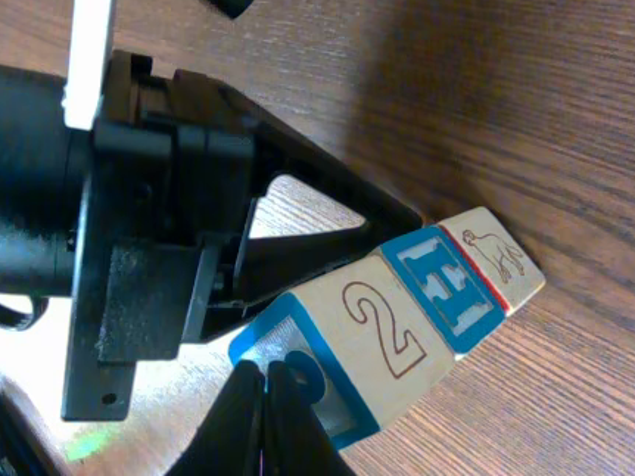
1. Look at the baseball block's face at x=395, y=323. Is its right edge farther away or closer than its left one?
farther away
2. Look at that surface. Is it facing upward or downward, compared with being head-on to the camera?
upward
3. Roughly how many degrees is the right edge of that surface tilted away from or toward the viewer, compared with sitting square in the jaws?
away from the viewer by 26°
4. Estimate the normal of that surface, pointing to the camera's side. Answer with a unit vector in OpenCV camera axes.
[0.52, -0.52, -0.68]
